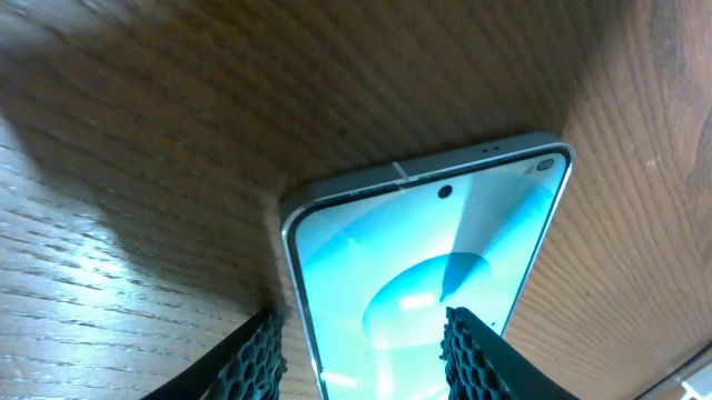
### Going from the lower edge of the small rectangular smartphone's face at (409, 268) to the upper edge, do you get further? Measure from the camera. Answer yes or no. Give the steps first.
Normal (right, down, forward): x=0.33, y=0.58, z=-0.75
Result: No

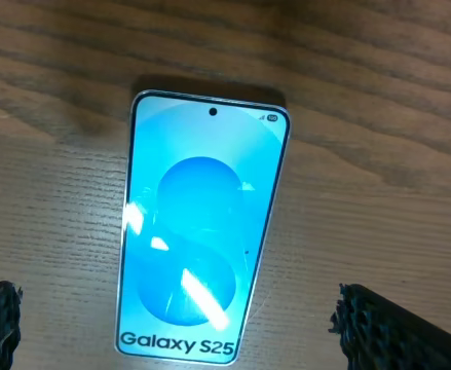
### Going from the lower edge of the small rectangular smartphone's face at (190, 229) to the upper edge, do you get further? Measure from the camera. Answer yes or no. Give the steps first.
Normal (right, down, forward): x=0.13, y=0.33, z=-0.94
Result: No

